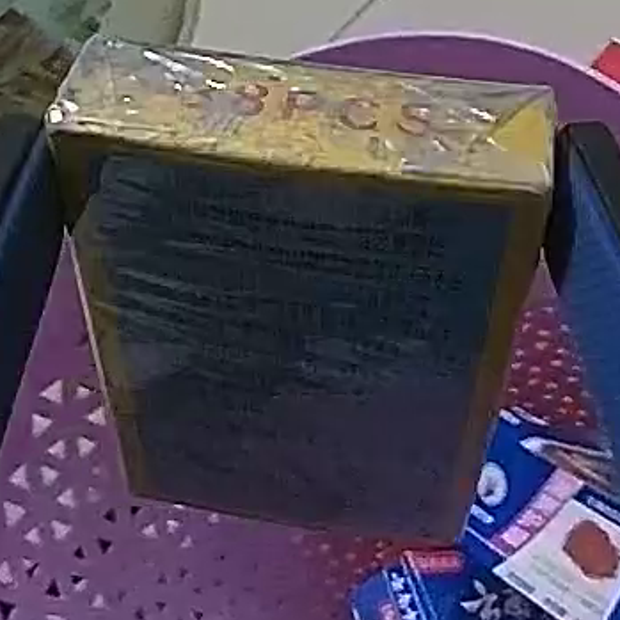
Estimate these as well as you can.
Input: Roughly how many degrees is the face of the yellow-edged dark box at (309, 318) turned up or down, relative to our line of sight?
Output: 51° down.
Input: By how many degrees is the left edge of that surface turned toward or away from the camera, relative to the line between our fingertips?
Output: 10° away from the camera.
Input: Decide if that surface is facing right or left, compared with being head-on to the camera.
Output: Left.
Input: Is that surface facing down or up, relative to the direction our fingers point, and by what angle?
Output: 12° down.
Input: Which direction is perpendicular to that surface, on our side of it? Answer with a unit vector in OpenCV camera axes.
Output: (-0.16, 0.76, -0.63)
